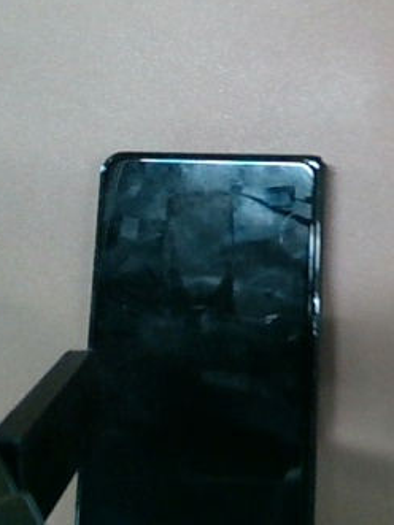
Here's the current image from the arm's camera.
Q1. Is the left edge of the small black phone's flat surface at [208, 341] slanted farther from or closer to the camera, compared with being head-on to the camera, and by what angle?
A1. farther by 15 degrees

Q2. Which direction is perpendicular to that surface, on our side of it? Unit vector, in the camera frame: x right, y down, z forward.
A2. [-0.28, 0.05, -0.96]

